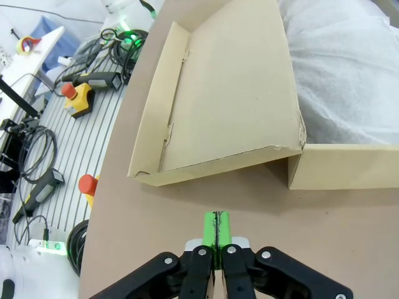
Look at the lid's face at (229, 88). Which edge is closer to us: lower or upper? Lower.
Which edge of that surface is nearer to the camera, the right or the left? Right.
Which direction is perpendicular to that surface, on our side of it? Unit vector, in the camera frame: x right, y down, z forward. (-0.79, -0.31, -0.53)
